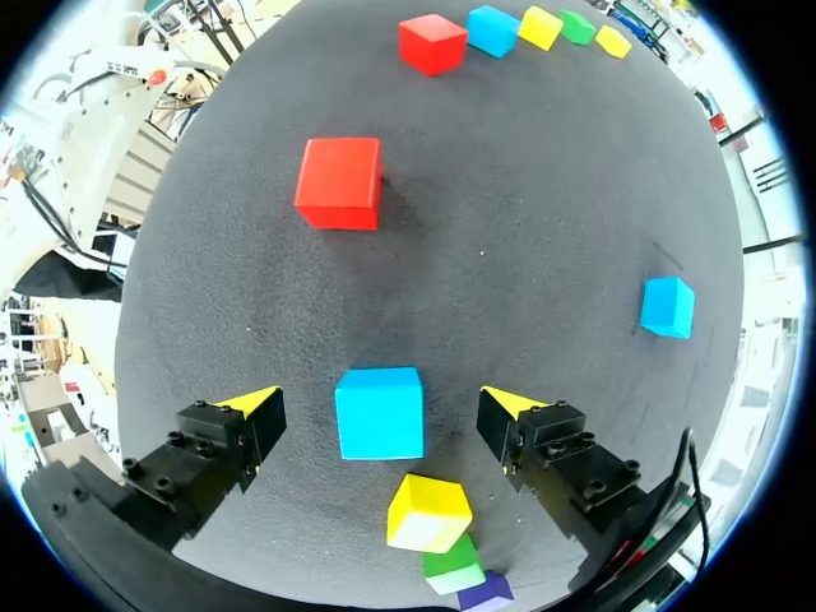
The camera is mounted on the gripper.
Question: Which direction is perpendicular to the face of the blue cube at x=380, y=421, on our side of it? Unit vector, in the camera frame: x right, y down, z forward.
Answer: [0.05, -0.02, -1.00]

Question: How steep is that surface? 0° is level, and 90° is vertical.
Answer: 1 degree

